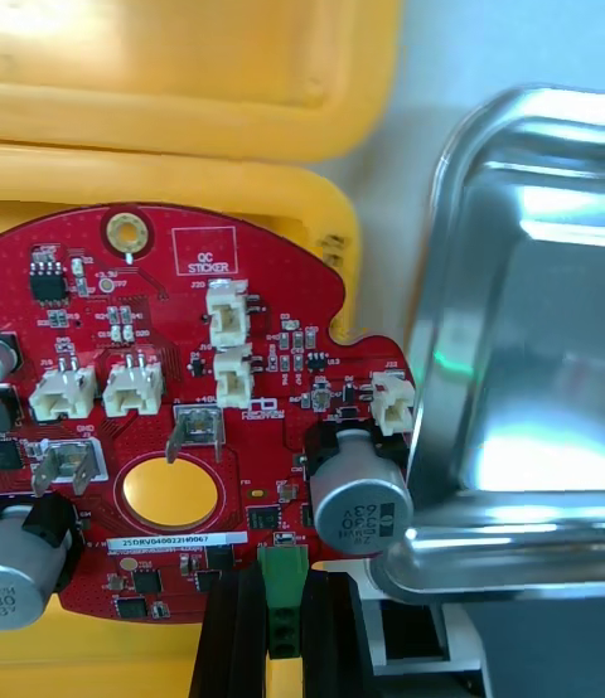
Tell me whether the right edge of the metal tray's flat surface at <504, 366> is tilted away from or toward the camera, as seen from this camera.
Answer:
Away from the camera.
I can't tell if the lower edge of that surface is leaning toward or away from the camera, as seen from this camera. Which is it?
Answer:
Away from the camera.
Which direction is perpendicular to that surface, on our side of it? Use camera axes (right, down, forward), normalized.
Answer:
x=0.15, y=0.35, z=-0.92
